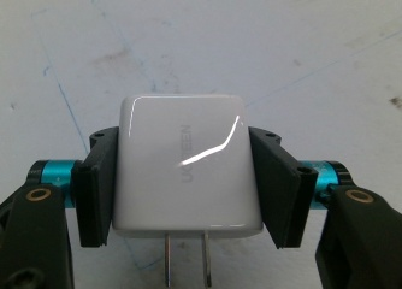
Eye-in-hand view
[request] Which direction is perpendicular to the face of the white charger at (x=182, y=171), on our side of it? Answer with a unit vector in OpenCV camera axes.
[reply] [0.15, -0.43, -0.89]
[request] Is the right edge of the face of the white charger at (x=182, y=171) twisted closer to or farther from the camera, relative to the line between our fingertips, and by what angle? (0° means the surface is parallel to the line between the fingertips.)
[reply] 1 degree farther from the camera
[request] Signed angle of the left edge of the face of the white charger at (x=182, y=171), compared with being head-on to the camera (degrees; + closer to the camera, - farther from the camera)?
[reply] 6
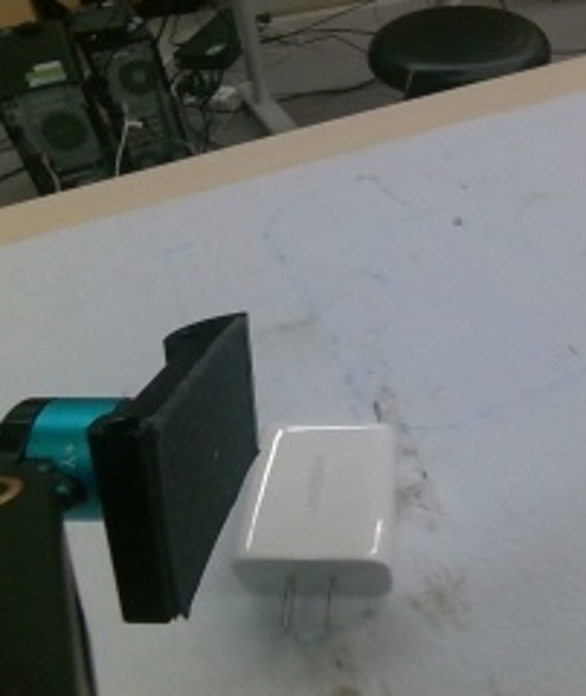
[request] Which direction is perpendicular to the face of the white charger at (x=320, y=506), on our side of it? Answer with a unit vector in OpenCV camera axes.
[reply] [-0.09, -0.70, -0.71]
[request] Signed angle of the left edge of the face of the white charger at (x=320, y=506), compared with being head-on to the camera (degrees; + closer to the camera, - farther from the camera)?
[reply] -5
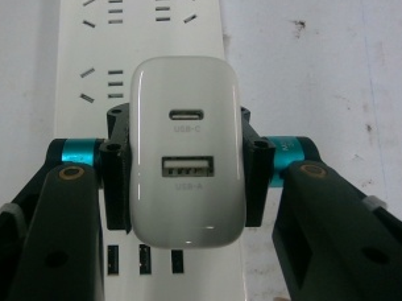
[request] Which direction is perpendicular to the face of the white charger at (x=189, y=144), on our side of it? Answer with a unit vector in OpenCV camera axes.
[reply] [0.12, -0.21, -0.97]
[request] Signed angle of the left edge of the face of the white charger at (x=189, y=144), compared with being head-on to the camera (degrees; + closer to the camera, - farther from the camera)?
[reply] 5
